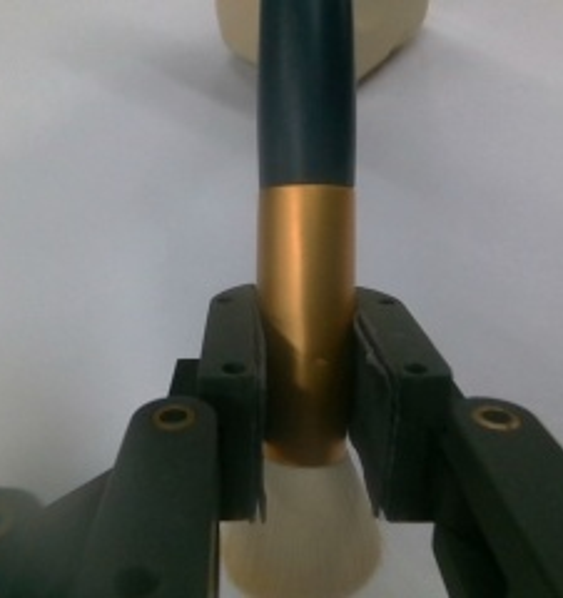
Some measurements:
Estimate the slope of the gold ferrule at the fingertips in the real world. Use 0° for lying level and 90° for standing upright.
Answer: 43 degrees
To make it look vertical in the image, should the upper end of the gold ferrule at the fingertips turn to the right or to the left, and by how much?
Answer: 0 degrees
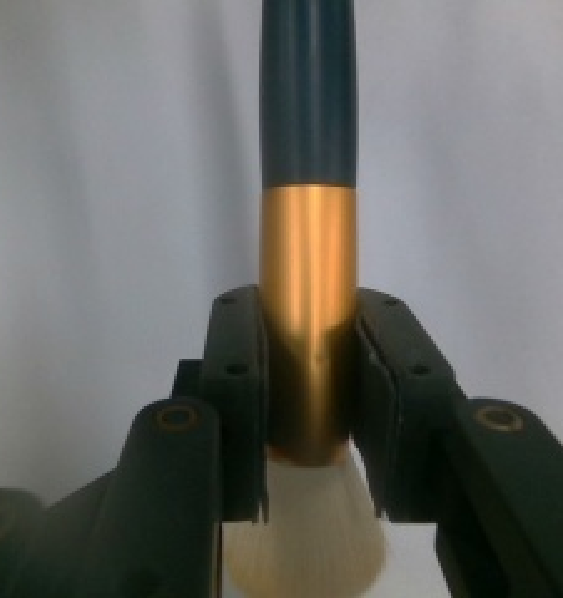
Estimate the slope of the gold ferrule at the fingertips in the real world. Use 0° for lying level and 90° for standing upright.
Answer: 15 degrees
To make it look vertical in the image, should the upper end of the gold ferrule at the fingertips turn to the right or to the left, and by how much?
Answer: 0 degrees
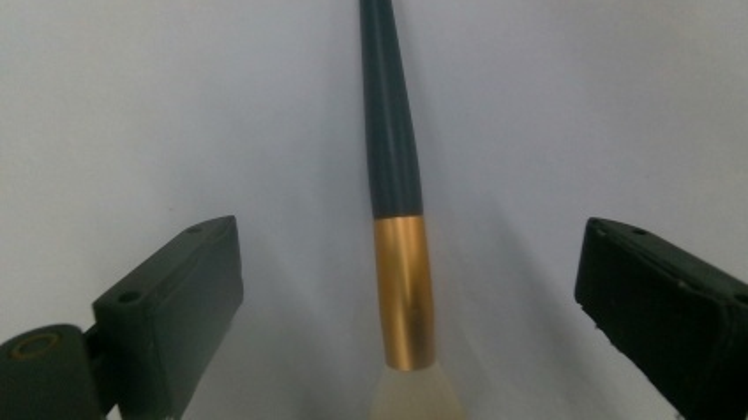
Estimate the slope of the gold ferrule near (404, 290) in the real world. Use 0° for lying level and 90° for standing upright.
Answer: 6 degrees
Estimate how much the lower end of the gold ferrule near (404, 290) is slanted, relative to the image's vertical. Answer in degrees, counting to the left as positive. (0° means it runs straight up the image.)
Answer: -5
